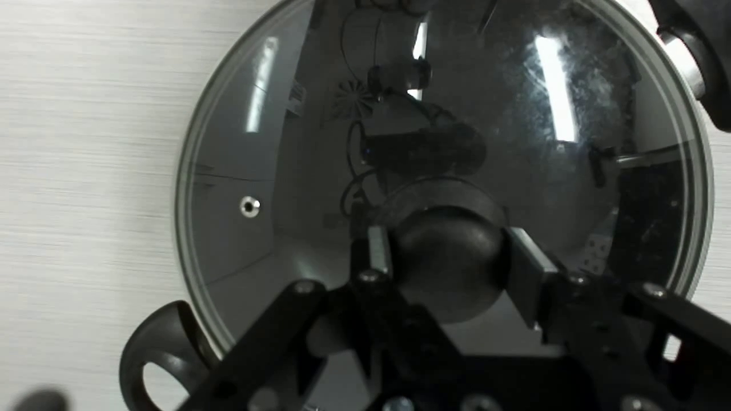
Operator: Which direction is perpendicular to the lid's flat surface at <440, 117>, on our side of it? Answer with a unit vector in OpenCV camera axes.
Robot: (-0.06, 0.19, -0.98)
